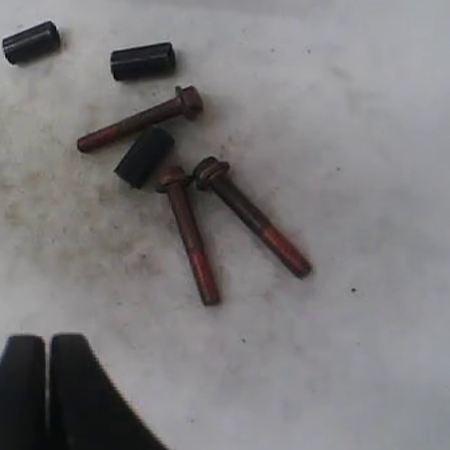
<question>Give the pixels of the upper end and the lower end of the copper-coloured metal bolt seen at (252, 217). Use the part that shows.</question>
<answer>(200, 162) and (307, 274)</answer>
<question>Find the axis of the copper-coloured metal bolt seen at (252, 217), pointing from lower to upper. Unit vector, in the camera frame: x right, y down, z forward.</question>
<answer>(-0.64, -0.72, 0.27)</answer>
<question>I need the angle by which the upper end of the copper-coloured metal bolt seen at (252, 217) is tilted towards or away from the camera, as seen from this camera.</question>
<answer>15 degrees away from the camera</answer>
